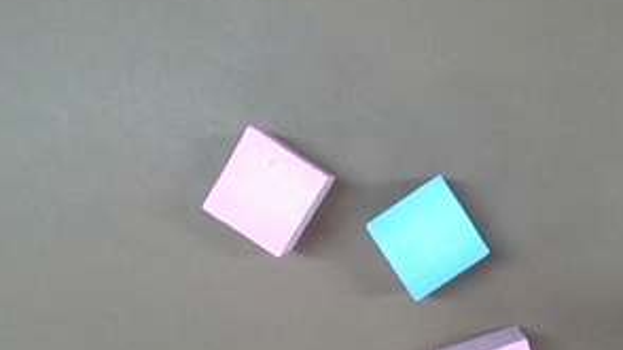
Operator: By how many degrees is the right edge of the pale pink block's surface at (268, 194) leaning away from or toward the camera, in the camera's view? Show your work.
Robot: Normal (right, down, forward): x=-0.13, y=-0.02, z=-0.99
Result: 10 degrees toward the camera
